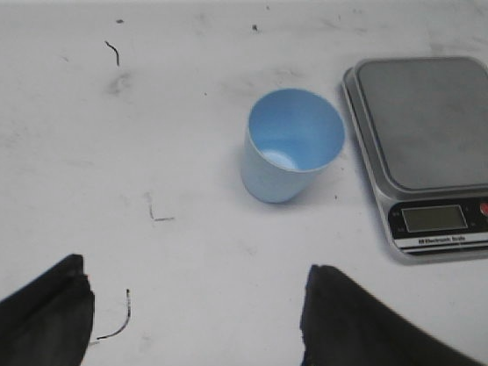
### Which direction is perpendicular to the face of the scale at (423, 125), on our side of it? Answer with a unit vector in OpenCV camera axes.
(0.15, -0.42, -0.89)

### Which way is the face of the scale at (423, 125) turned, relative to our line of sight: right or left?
right

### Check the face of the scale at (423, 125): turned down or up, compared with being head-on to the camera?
up

